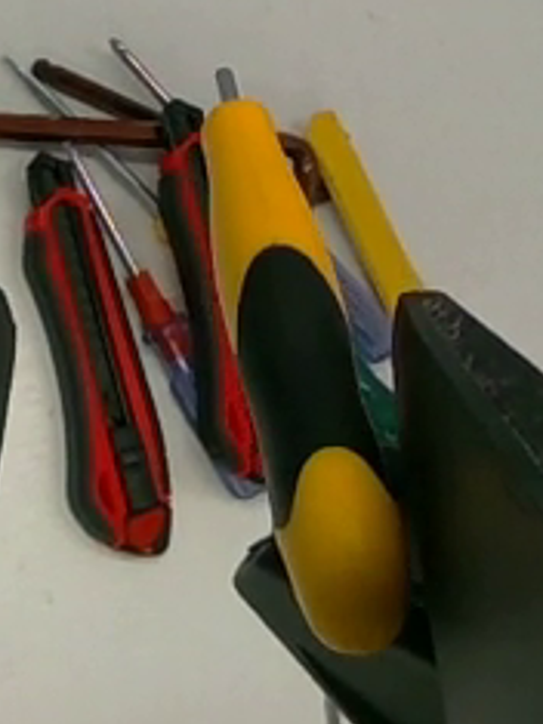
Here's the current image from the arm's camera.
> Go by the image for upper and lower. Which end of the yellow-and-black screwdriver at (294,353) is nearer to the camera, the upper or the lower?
Lower
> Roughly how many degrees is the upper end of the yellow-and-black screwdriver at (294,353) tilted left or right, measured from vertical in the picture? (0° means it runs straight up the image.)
13 degrees left
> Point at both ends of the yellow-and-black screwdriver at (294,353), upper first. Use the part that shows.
(226,70) and (365,654)
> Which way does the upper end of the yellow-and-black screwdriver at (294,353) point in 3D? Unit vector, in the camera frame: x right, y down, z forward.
x=-0.18, y=-0.81, z=0.56
